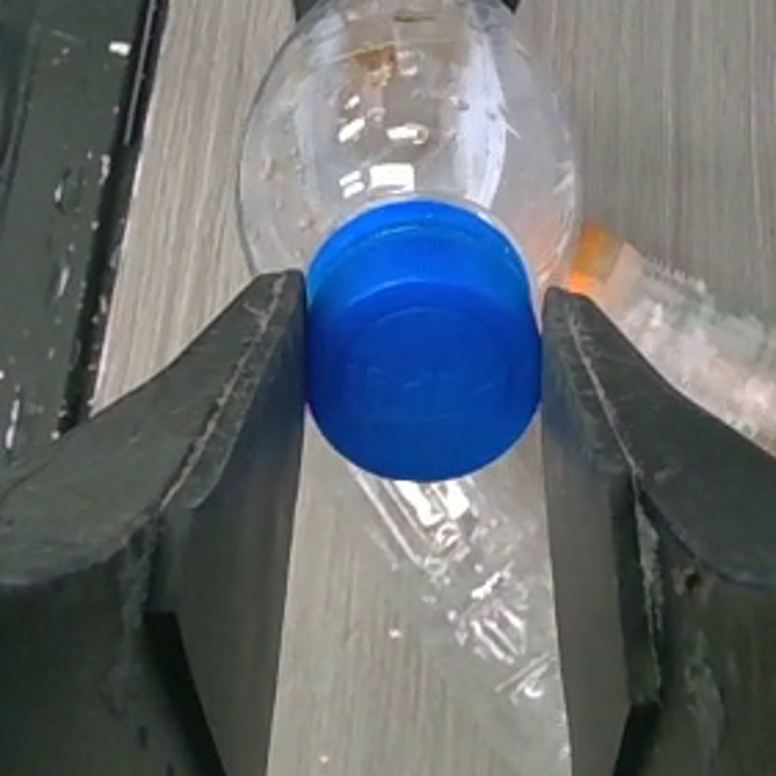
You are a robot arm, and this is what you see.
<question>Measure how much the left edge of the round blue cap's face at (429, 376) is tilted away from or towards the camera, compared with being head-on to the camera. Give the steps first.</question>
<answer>Normal (right, down, forward): x=0.03, y=0.51, z=-0.86
Result: 4 degrees towards.</answer>
